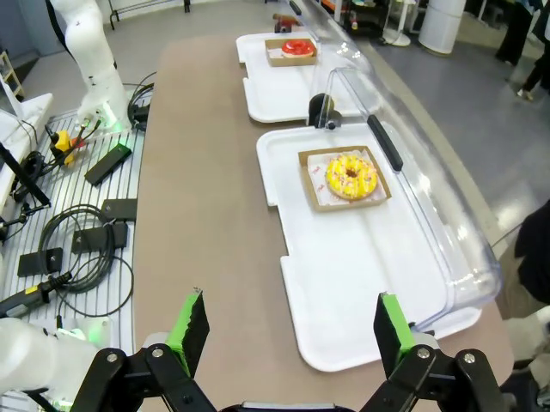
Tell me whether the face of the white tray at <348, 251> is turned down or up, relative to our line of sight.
Up.
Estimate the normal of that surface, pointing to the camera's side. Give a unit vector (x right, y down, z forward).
(0.00, -0.56, -0.83)
